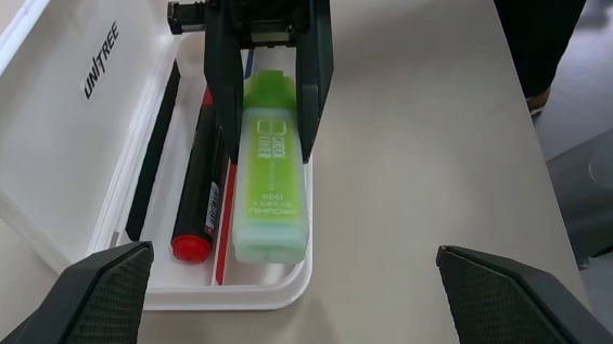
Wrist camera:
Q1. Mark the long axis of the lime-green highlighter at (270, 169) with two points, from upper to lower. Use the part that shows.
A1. (269, 70) and (271, 263)

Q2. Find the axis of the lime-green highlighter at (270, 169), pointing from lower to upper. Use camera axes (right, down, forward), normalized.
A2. x=-0.06, y=-0.70, z=0.71

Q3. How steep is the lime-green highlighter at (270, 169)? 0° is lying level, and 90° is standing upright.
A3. 2°

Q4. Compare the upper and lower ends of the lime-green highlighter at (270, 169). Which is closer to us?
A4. the lower end

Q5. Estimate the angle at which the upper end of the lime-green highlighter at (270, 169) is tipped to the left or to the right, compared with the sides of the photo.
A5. 0°

